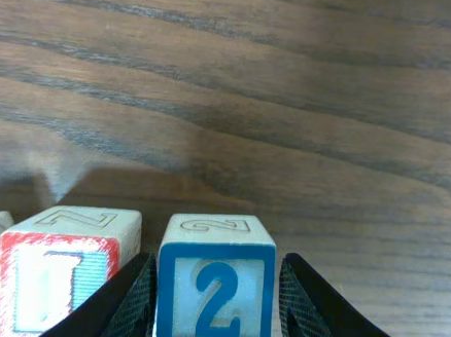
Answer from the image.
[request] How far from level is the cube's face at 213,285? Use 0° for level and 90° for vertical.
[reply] 1 degree.
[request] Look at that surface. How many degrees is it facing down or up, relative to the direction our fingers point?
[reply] 24 degrees up.
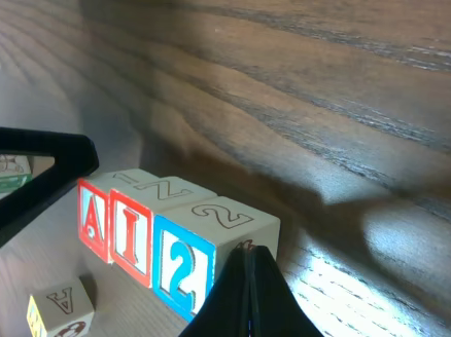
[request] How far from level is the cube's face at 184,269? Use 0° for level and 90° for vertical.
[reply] 4 degrees.
